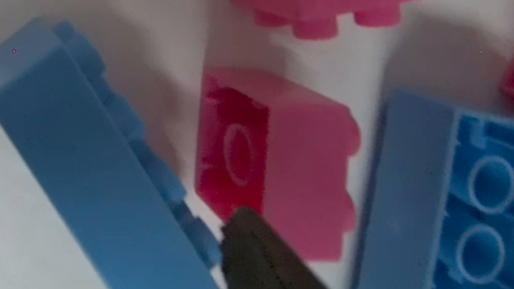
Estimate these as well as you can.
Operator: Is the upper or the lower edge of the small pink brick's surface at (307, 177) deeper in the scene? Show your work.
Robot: Normal (right, down, forward): [0.47, 0.31, -0.83]
Result: The lower edge.
